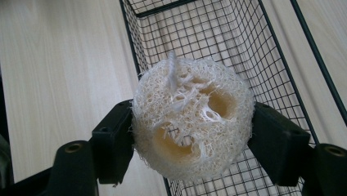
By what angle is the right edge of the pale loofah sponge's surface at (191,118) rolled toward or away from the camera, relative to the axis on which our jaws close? 4° toward the camera
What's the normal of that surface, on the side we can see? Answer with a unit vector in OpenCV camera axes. (-0.06, 0.06, -1.00)
